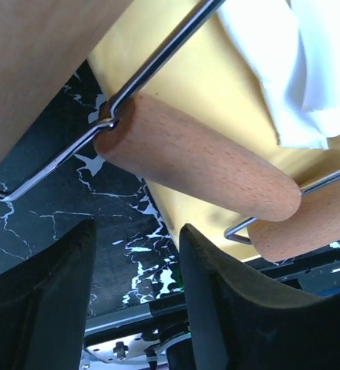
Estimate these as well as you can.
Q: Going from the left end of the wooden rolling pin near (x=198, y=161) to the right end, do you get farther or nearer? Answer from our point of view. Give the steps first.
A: Ends: right (x=297, y=209); left (x=105, y=116)
Axis, left to right (right, down, forward): (0.73, 0.29, 0.62)
Result: Farther
